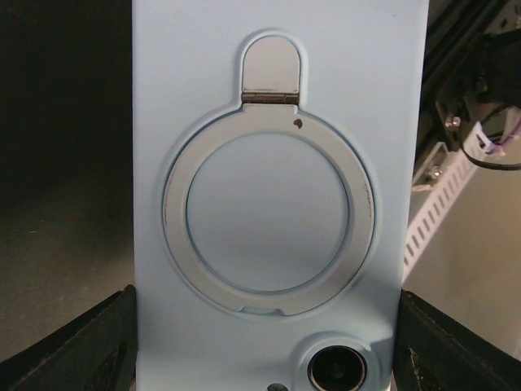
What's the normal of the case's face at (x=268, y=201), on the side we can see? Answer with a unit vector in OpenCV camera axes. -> x=-0.04, y=0.09, z=-1.00
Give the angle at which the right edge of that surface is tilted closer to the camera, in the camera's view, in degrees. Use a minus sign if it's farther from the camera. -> 1
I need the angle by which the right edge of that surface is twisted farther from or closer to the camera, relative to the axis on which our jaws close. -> 1 degree closer
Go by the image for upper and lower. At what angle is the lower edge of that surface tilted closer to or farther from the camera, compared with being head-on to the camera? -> 6 degrees farther
